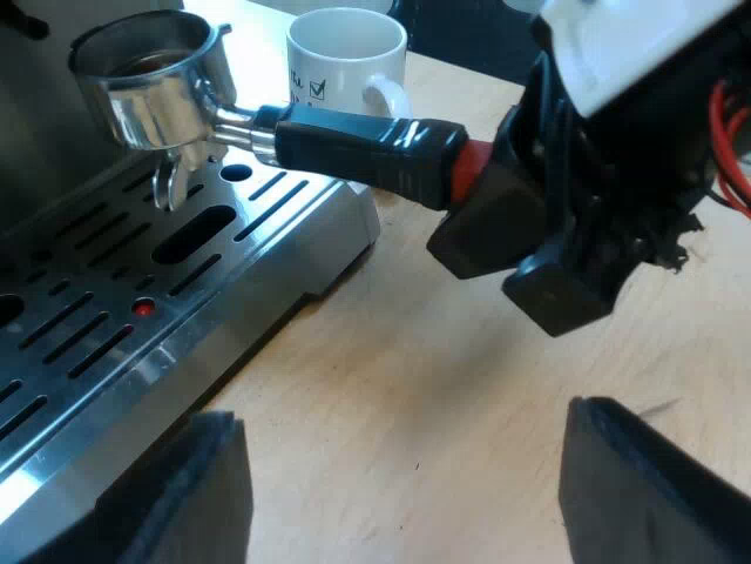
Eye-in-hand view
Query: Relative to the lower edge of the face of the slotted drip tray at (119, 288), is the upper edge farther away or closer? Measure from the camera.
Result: farther away
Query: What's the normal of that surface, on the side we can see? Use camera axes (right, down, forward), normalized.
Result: [0.03, -0.73, -0.68]
